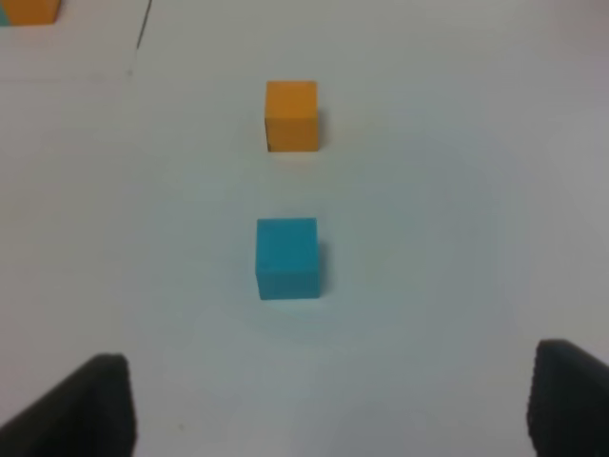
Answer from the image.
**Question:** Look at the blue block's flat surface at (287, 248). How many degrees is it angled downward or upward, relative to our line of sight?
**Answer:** 30° upward

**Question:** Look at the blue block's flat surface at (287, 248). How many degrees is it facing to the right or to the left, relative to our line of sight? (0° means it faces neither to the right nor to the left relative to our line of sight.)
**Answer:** 0°

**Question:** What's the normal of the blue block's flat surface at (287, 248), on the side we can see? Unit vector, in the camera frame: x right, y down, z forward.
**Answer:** [0.02, -0.54, -0.84]

